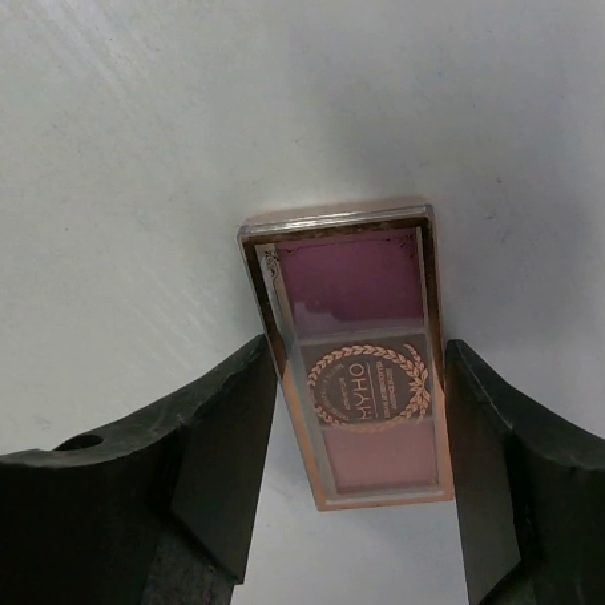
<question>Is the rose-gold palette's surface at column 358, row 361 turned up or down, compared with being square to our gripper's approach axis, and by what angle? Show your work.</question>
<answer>Normal (right, down, forward): x=-0.13, y=0.53, z=-0.84
Fingers: x=0.10, y=-0.79, z=0.61
Result: up by 20°</answer>
